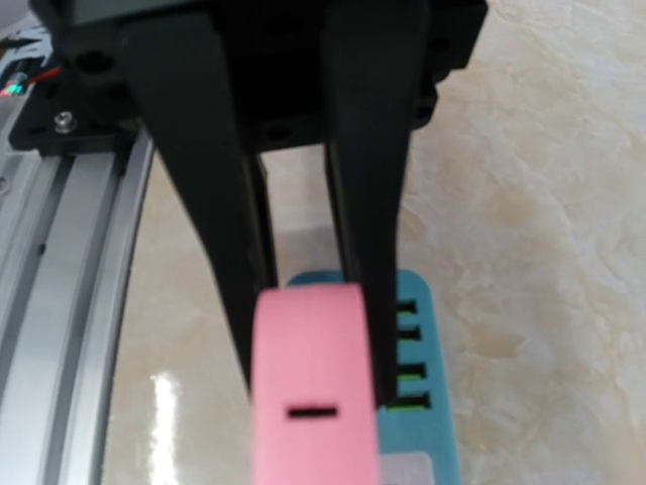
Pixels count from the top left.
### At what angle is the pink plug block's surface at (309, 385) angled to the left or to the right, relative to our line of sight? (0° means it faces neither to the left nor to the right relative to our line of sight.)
left by 4°

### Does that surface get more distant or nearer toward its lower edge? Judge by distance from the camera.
nearer

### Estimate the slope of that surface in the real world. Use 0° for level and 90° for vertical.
3°

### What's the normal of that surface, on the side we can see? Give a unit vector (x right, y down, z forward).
x=-0.04, y=-0.62, z=-0.79

